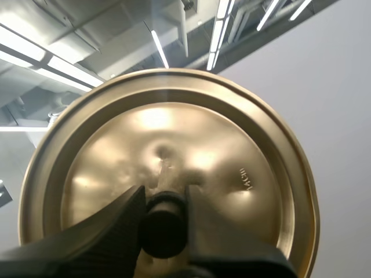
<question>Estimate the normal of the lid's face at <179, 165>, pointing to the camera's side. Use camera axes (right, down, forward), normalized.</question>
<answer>(-0.06, -0.07, -1.00)</answer>
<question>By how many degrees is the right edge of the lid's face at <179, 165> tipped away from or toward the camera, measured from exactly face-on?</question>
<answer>5° toward the camera</answer>
